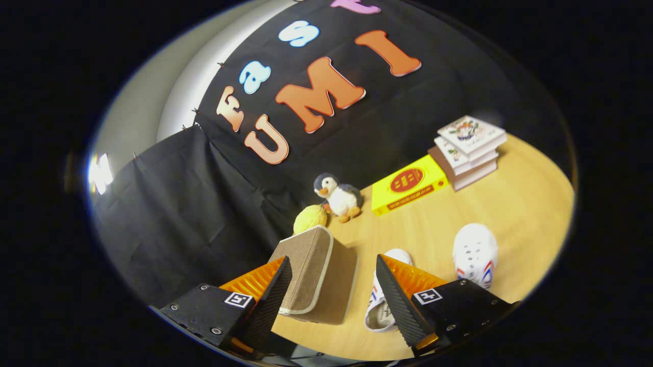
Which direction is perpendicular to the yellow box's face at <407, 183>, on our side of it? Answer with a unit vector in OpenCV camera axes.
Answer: (-0.63, -0.72, -0.28)
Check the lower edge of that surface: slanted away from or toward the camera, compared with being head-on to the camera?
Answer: Toward
